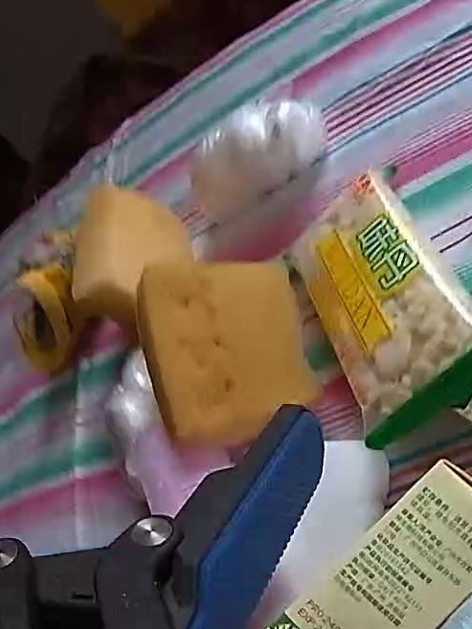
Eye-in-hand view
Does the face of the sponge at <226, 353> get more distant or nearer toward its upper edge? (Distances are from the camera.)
more distant
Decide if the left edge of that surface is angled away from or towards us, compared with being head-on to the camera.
towards
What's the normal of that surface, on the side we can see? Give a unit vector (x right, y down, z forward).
(0.23, -0.51, -0.83)
